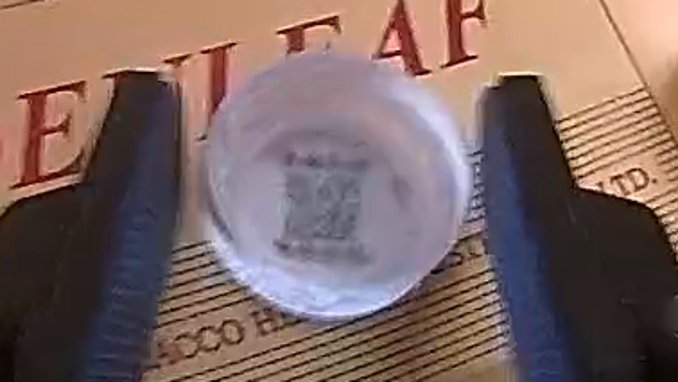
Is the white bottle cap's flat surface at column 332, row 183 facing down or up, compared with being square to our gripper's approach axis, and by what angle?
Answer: up by 41 degrees
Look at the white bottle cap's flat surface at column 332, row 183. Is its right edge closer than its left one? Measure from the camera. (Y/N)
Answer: N
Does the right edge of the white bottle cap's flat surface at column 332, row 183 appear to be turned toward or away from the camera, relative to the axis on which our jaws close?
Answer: away from the camera
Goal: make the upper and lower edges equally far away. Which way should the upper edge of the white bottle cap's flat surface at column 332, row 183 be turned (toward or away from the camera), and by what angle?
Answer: turn it toward the camera by 7 degrees
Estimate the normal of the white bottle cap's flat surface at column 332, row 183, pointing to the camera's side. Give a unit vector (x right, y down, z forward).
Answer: (0.23, -0.12, -0.97)
